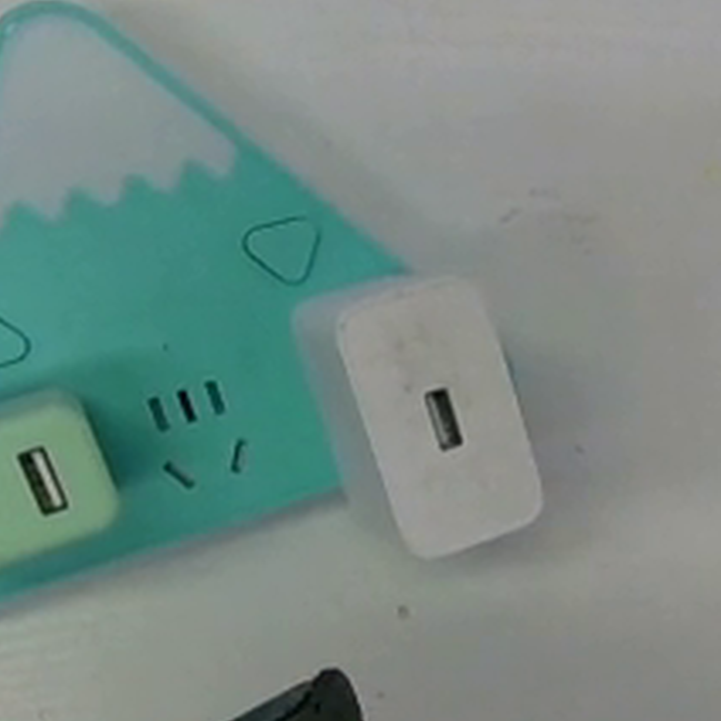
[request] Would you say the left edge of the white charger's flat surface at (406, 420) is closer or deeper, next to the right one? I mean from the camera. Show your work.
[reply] Normal (right, down, forward): [0.21, -0.01, -0.98]
Result: Closer.
